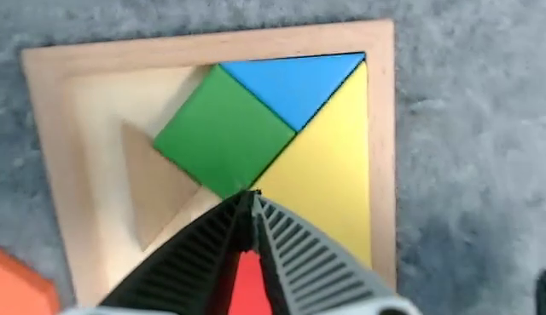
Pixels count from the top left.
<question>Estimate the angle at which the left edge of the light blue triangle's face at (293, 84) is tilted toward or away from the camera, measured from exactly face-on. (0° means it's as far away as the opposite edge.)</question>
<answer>Toward by 4 deg.</answer>
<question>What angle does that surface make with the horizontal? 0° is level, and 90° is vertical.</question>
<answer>1 deg.</answer>
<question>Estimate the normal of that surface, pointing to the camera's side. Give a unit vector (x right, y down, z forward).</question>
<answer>(0.02, 0.22, -0.97)</answer>
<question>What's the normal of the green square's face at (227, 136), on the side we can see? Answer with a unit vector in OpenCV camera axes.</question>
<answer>(0.00, 0.24, -0.97)</answer>
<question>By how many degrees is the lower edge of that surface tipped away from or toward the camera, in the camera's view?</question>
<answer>Away by 11 deg.</answer>
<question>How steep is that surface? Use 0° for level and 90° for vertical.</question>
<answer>1 deg.</answer>
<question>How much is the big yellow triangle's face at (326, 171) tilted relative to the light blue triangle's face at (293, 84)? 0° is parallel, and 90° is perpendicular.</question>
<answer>2 deg.</answer>
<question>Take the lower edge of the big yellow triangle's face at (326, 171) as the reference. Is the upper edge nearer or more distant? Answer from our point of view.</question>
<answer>Nearer.</answer>
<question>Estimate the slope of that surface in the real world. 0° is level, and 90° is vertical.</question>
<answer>1 deg.</answer>
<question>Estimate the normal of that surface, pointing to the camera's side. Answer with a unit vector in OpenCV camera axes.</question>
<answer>(0.03, 0.25, -0.97)</answer>
